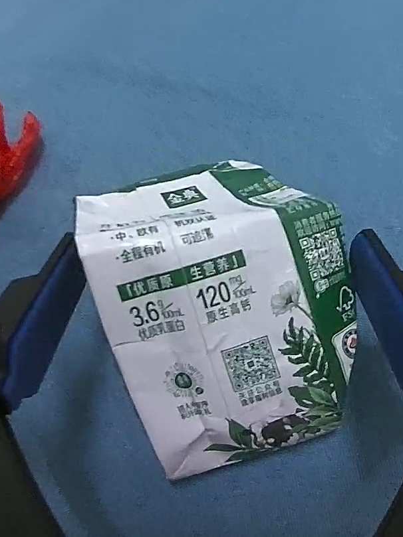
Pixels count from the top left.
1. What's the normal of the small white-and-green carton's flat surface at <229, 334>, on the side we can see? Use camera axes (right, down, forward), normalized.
x=0.10, y=0.08, z=-0.99
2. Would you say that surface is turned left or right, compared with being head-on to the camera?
right
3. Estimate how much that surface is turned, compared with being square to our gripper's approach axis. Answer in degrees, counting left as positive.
-9
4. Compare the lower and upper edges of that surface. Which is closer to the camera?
upper
